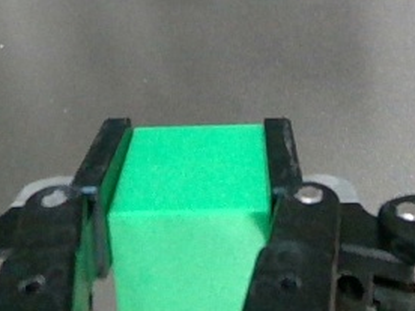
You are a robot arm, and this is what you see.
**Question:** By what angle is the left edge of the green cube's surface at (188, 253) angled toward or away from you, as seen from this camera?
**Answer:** 5° away from me

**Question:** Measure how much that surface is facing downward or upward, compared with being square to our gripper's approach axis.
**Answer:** 8° downward

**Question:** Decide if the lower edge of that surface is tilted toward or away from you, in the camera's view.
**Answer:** away from me

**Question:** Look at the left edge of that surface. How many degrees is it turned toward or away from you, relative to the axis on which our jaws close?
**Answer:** 0°

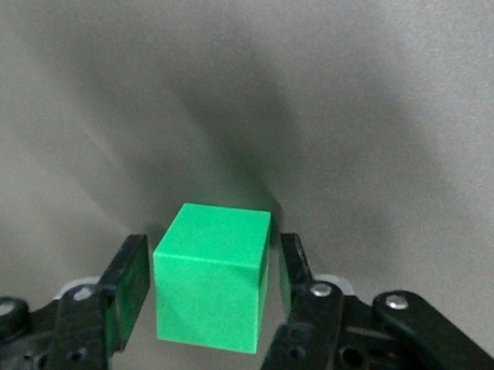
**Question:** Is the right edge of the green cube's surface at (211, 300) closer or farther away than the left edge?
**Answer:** closer

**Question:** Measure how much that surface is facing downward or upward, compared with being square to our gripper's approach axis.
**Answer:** 9° downward

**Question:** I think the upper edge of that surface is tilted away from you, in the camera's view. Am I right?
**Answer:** no

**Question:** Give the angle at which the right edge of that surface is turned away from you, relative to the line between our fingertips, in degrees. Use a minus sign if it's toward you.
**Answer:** -9

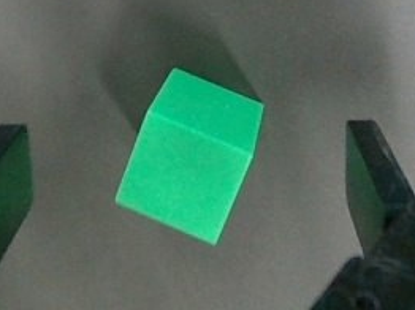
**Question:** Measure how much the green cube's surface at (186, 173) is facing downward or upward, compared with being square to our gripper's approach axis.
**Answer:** 2° downward

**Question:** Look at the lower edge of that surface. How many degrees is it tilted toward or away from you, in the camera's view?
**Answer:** 29° away from me

